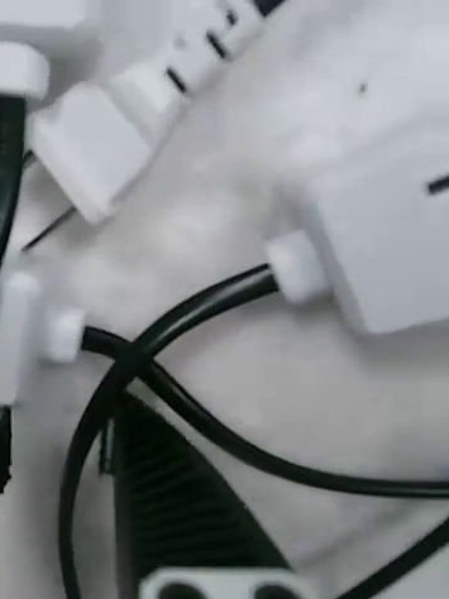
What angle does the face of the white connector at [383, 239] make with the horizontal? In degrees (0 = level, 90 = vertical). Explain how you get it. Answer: Normal (right, down, forward): [0.10, 0.33, -0.94]
Up: [0.07, 0.32, -0.95]
Result: 2°.
